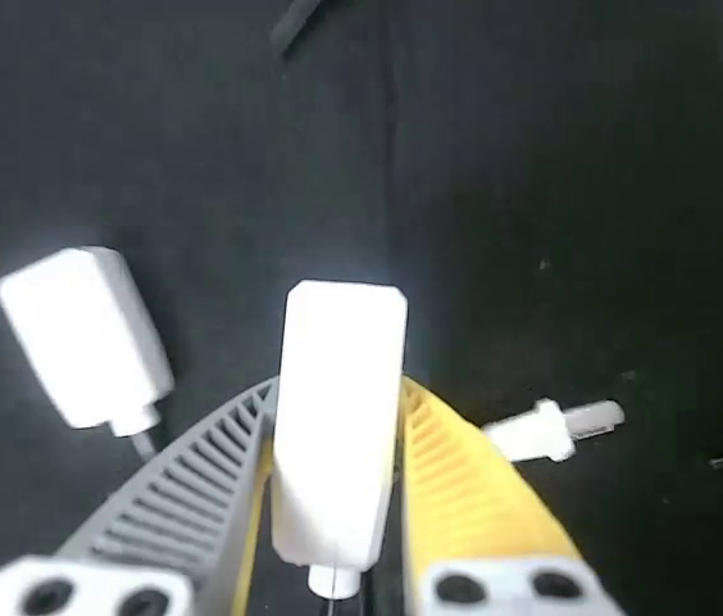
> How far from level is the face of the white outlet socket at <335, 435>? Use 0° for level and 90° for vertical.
8 degrees
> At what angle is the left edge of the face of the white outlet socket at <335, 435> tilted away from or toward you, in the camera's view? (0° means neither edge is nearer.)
Away by 3 degrees
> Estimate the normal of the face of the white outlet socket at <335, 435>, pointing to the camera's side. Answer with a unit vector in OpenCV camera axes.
x=-0.01, y=0.02, z=-1.00
